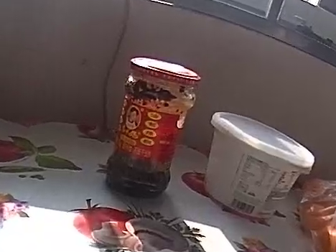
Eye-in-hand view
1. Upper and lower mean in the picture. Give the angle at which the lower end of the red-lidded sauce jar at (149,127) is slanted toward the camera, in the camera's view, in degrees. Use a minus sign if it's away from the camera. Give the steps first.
Ends: lower (131,195); upper (167,61)
Axis, upper to lower (right, down, forward): (-0.27, 0.93, 0.26)
Result: -16
